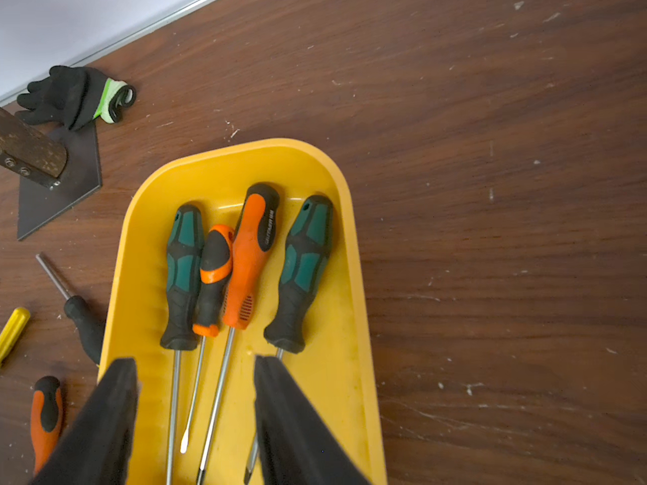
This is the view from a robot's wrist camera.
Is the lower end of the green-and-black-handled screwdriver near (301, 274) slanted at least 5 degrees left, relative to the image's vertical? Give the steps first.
Ends: lower (279, 358); upper (321, 195)
Result: Yes.
